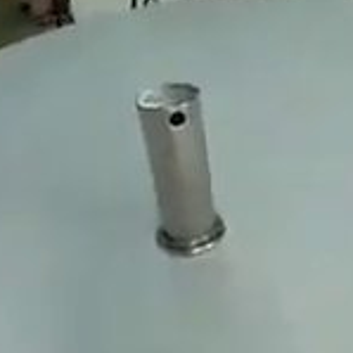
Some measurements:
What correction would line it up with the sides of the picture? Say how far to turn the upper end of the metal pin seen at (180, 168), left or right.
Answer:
Turn it right by 9°.
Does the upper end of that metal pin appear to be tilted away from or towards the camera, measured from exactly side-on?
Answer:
Towards.
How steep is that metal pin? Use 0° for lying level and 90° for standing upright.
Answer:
89°.
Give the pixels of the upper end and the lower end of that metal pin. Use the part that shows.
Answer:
(166, 84) and (193, 254)
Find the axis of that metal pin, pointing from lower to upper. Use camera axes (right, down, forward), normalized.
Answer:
[-0.14, -0.82, -0.56]
